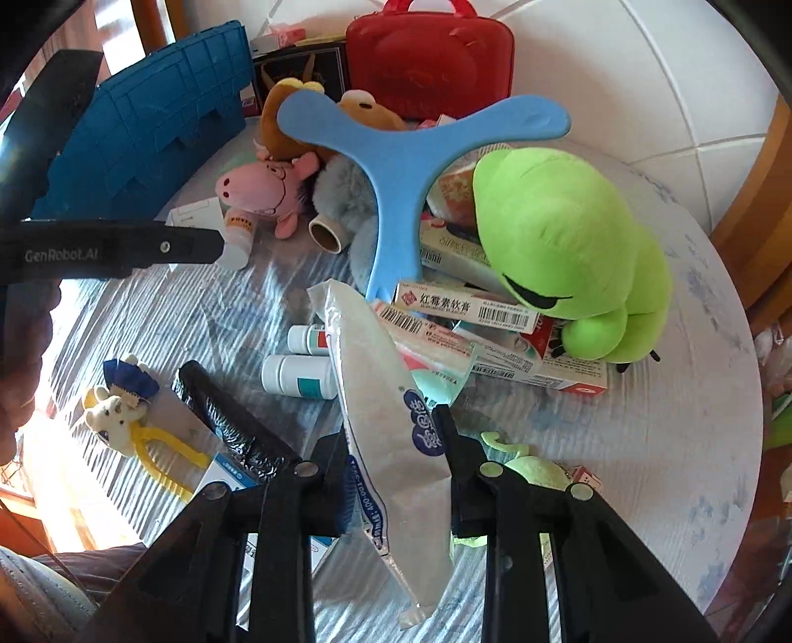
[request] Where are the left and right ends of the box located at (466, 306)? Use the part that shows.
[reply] (394, 292) and (536, 321)
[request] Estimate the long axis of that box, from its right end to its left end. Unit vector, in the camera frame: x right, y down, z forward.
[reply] x=-0.98, y=-0.18, z=-0.05
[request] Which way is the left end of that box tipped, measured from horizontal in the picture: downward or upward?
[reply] up
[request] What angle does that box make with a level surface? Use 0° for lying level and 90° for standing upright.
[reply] 10°
